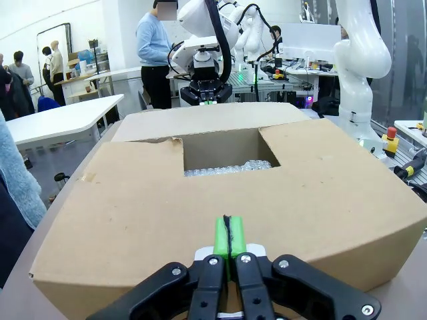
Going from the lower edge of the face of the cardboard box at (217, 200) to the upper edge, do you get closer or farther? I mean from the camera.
Farther
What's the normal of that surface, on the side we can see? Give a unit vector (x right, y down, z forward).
[-0.06, -0.89, -0.45]
